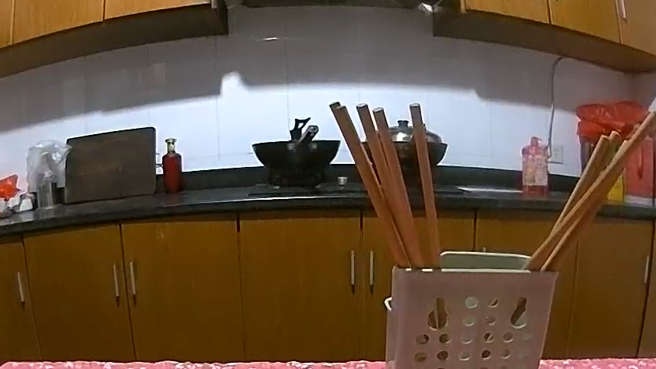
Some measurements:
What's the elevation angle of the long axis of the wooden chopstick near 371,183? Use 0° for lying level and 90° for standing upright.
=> 66°.
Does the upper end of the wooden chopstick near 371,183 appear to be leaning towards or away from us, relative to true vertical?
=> Towards.
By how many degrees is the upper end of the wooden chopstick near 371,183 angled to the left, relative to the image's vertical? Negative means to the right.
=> 22
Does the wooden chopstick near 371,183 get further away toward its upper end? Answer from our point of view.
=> No.
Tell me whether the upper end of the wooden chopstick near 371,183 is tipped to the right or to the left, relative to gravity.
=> Left.
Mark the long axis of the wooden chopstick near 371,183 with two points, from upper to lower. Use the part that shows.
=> 336,102 and 403,267
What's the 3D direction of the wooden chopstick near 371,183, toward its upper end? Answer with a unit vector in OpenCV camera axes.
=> [-0.39, -0.91, -0.14]
